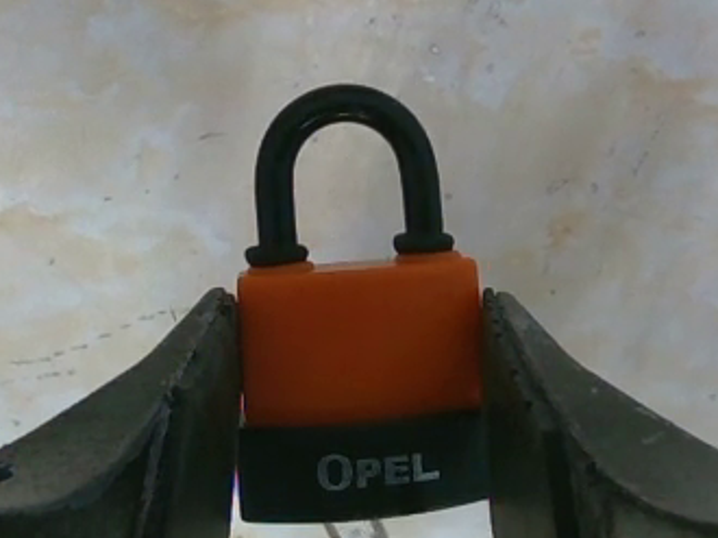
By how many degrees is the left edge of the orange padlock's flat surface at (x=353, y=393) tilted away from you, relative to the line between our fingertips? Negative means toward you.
-6
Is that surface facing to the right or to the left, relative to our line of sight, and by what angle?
To the right by 4 degrees
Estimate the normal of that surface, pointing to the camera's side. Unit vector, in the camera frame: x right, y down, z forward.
(0.08, 0.01, -1.00)
